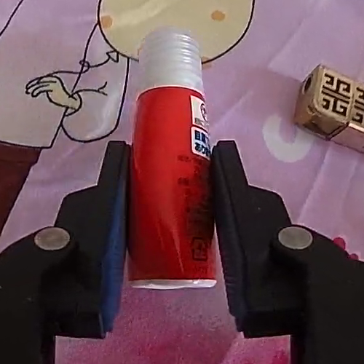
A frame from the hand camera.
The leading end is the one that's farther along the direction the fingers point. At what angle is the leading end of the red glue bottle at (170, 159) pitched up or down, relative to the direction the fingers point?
38 deg up
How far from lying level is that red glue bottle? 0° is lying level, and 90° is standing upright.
7 deg
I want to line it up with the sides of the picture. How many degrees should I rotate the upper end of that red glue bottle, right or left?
turn it 1 deg right
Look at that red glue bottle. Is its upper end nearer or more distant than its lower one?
more distant
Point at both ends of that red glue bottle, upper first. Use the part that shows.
(168, 27) and (171, 289)
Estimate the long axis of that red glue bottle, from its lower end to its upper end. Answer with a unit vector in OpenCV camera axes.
x=-0.03, y=-0.95, z=0.32
